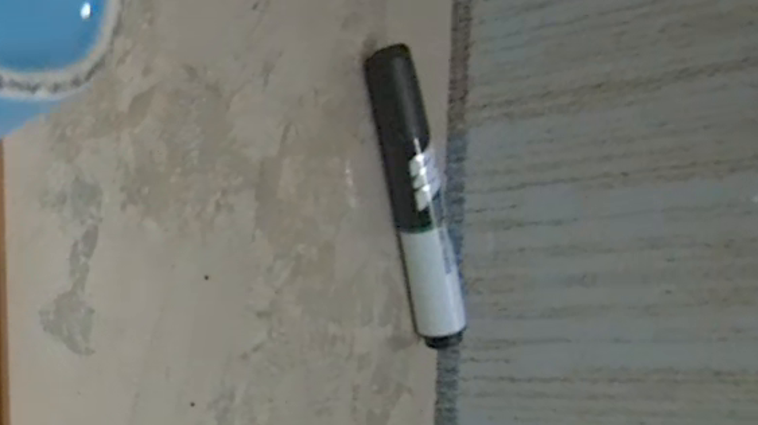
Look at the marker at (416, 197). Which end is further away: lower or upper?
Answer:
Lower.
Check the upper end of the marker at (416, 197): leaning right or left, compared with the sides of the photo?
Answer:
Left.
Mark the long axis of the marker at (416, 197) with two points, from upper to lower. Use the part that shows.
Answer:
(385, 46) and (447, 347)
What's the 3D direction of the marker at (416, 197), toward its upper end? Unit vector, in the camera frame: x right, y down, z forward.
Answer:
x=-0.21, y=-0.87, z=-0.45
